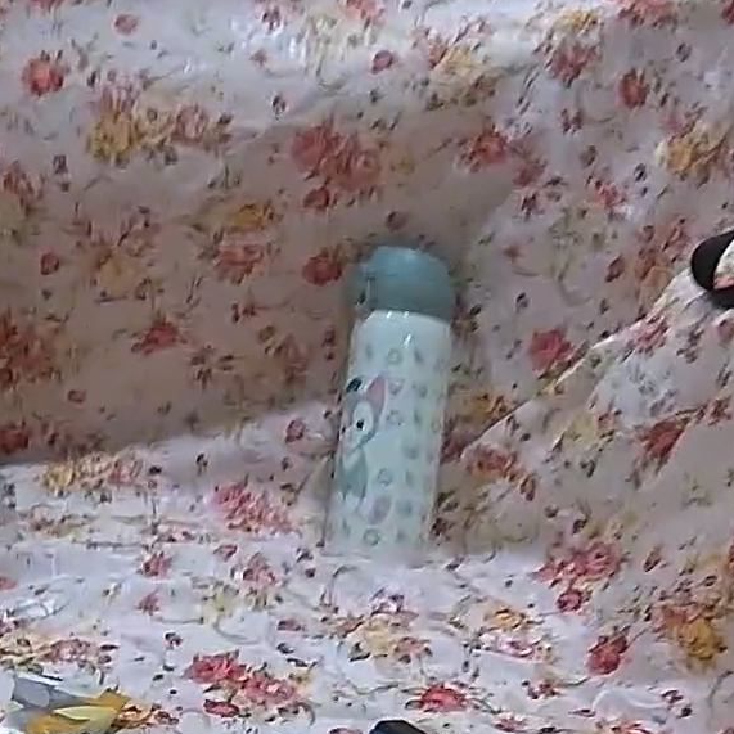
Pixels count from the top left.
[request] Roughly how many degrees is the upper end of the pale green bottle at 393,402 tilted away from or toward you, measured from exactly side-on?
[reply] Away by 7°
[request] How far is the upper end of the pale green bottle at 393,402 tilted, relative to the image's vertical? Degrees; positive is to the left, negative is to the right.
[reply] -6
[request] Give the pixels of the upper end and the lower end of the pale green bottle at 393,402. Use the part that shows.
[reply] 406,243 and 374,561
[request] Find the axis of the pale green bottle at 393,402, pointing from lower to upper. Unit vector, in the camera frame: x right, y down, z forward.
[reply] [0.10, -0.98, 0.15]
